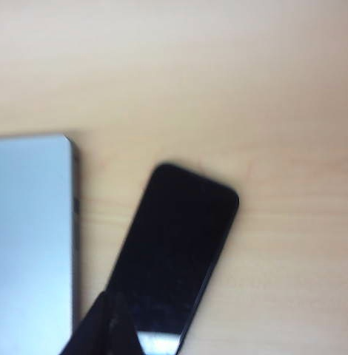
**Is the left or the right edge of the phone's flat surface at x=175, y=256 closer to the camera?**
right

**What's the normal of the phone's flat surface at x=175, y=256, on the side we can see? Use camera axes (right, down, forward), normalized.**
(-0.16, -0.06, -0.99)

